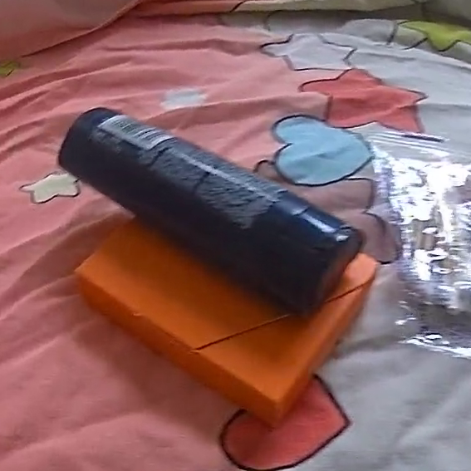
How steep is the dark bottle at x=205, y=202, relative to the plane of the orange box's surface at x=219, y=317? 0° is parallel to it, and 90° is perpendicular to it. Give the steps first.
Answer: Ends: right x=339, y=283; left x=70, y=127
Axis, left to right (right, down, forward): [0.77, 0.48, -0.42]
Other normal: [0.00, -0.66, -0.76]
Result: 0°
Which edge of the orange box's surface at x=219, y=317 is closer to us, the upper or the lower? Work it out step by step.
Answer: Normal (right, down, forward): [0.00, -0.66, -0.76]
Result: lower
